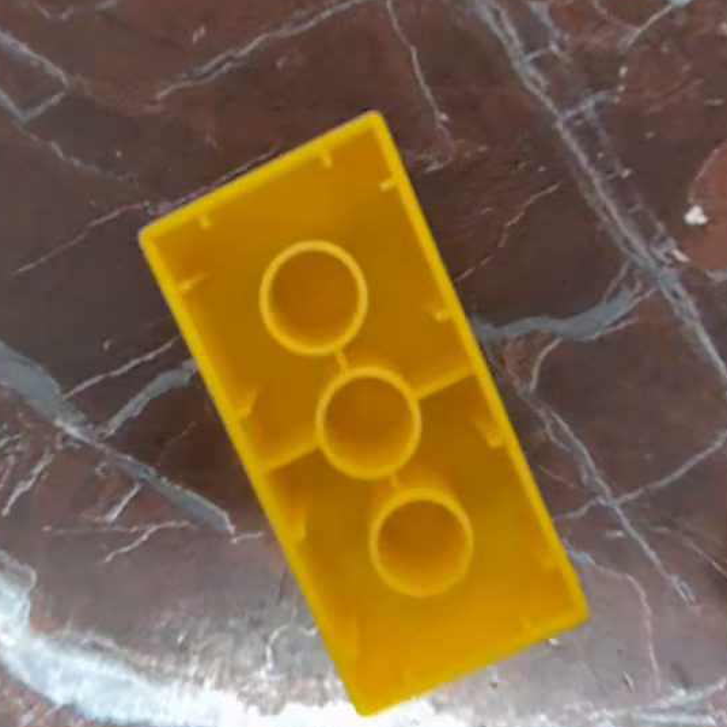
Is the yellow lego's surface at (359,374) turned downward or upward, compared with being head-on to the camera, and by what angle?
13° down
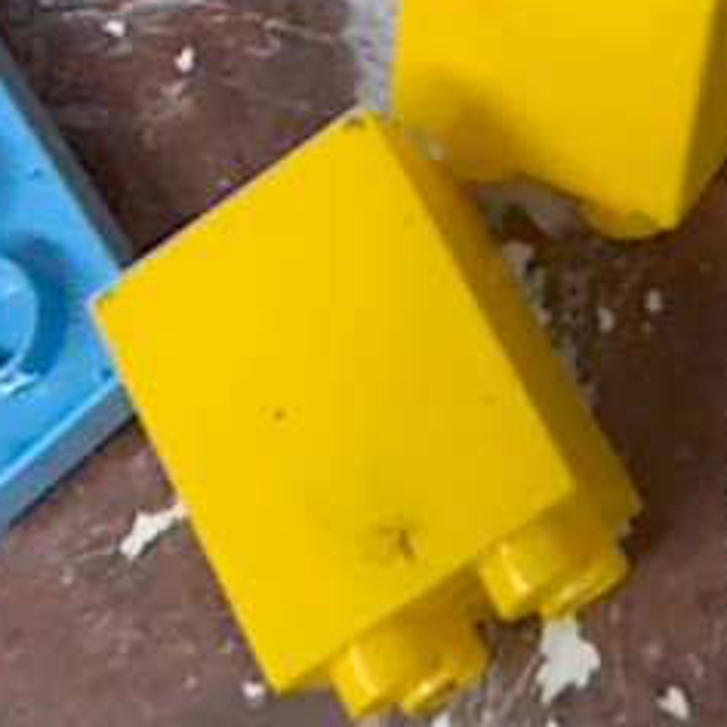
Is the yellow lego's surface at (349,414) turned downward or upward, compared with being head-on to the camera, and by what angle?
6° up
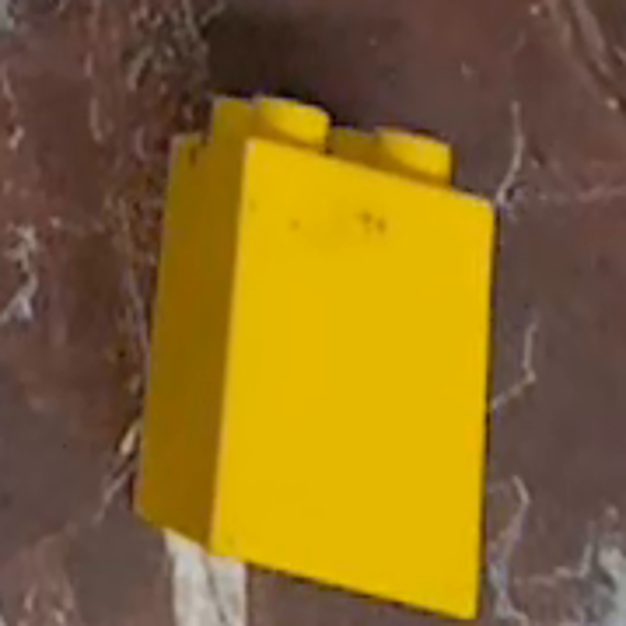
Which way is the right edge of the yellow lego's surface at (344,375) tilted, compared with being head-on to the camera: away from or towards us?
Away
